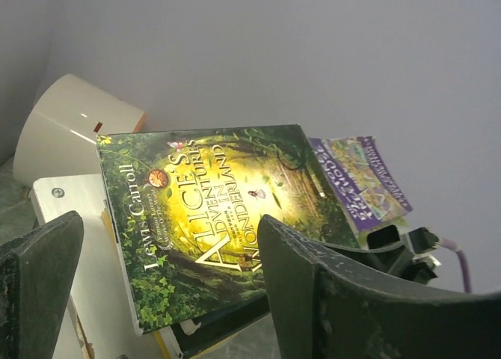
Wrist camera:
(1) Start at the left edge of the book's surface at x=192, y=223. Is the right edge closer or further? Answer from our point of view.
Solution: Further.
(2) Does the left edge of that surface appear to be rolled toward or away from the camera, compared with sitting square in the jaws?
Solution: Toward the camera.
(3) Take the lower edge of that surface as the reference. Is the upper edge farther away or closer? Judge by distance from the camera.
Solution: Farther away.
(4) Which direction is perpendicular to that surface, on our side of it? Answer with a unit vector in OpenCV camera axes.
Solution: (0.45, -0.44, -0.78)
